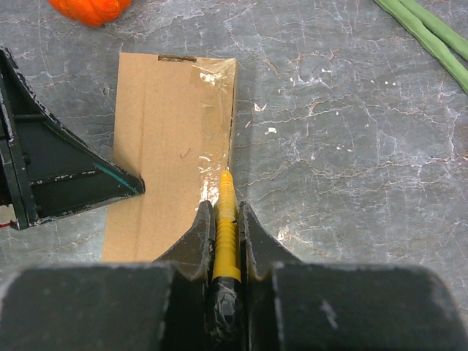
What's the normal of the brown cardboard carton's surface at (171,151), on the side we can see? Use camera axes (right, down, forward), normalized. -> x=0.03, y=-0.02, z=-1.00
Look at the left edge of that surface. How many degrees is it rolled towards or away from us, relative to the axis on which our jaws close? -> Towards us by 1 deg
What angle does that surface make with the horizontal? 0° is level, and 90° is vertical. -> 2 deg
